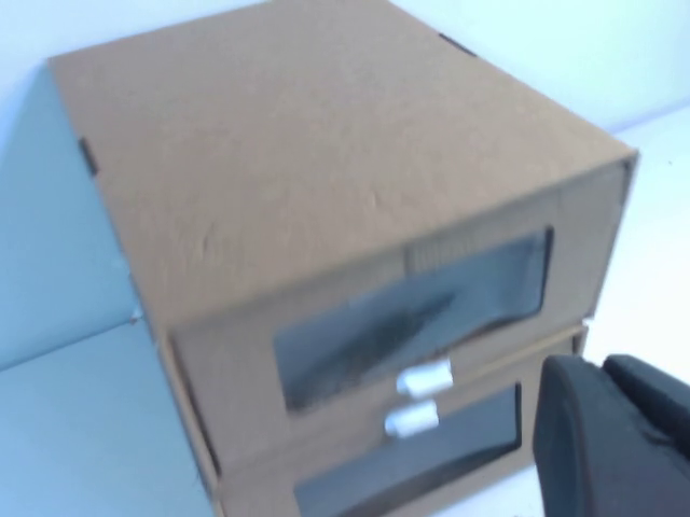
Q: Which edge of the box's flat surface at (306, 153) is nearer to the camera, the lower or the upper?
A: Lower.
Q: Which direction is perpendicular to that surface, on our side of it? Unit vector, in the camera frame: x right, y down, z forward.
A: [-0.07, -0.75, -0.66]
